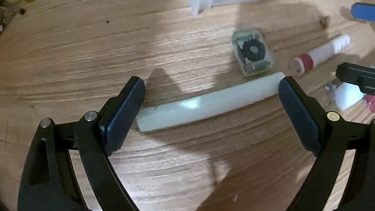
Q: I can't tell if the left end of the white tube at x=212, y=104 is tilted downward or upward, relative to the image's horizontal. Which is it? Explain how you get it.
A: Ends: left x=136, y=122; right x=285, y=77
Result: Down.
